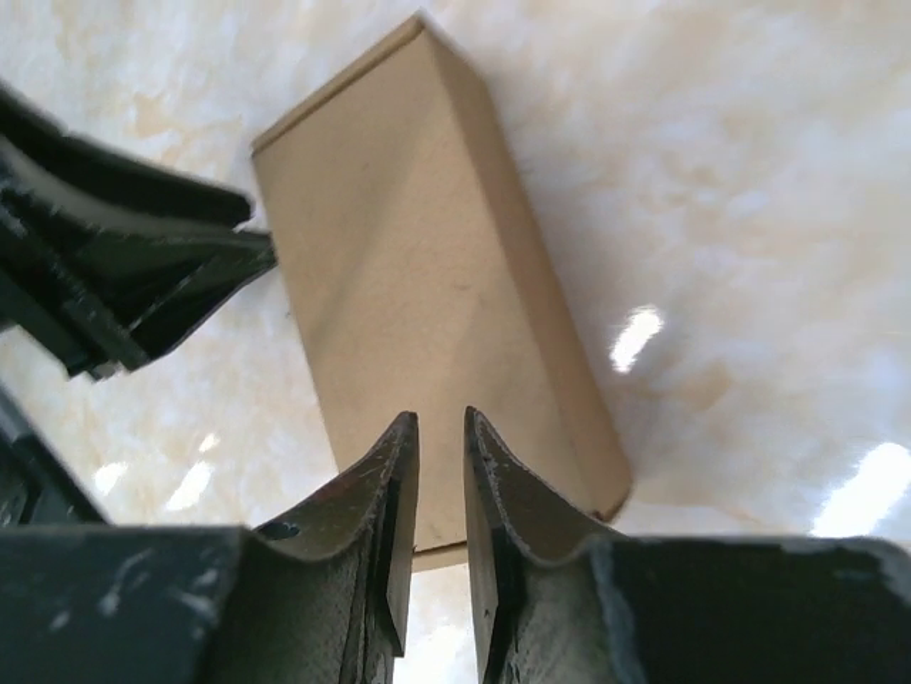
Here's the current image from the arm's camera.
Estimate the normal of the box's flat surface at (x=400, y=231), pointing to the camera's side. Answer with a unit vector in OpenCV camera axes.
(-0.46, 0.05, -0.89)

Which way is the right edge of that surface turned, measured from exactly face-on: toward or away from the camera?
Toward

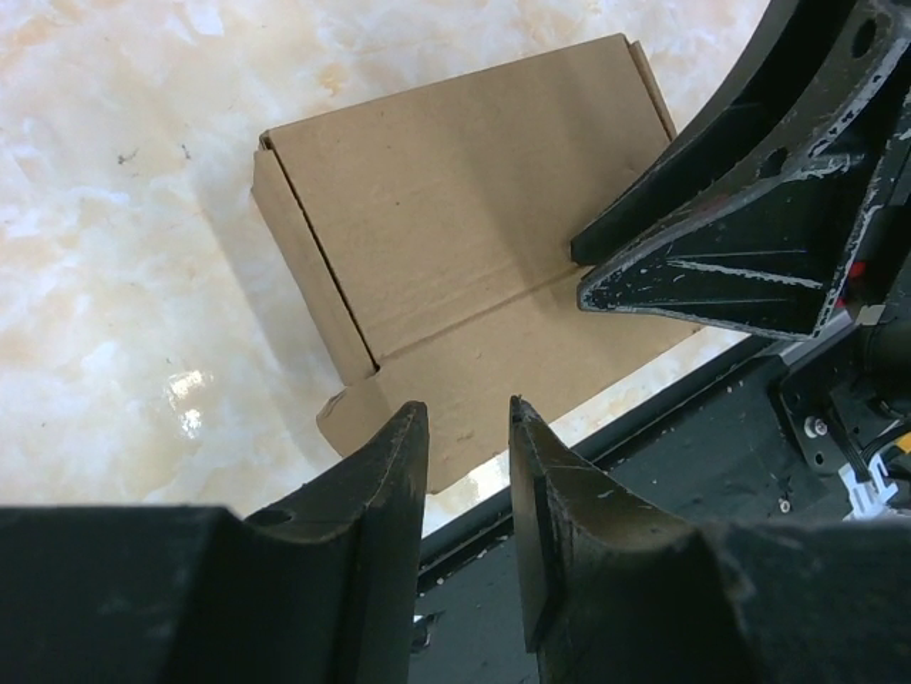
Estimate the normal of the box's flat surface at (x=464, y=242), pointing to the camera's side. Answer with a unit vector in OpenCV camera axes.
(0.36, -0.10, -0.93)

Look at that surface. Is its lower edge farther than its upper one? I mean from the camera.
No

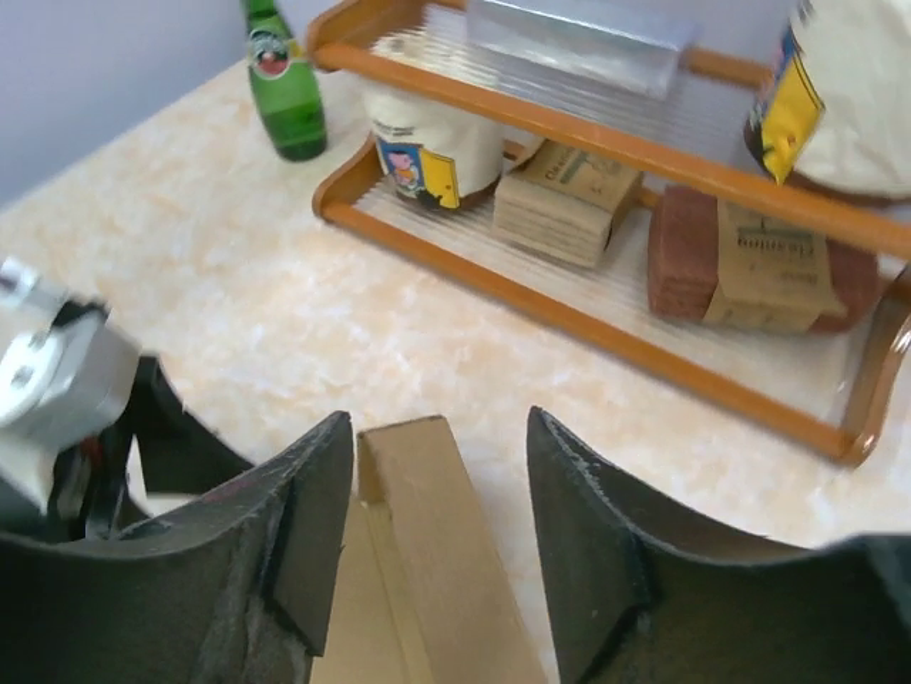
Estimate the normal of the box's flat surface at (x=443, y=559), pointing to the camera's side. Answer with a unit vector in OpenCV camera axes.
(0.26, -0.64, -0.72)

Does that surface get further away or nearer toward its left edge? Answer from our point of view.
Nearer

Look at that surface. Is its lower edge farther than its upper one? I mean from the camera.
No

